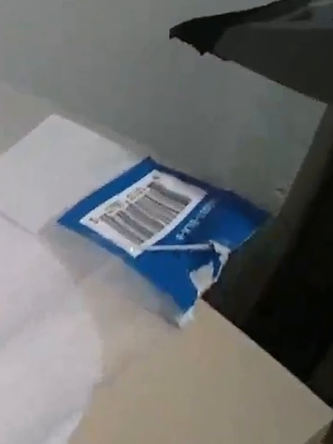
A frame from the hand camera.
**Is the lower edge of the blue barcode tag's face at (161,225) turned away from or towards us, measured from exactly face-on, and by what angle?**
55° towards us

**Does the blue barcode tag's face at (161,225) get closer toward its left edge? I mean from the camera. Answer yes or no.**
yes

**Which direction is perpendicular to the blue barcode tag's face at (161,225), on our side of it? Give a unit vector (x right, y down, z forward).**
(0.18, -0.81, -0.55)

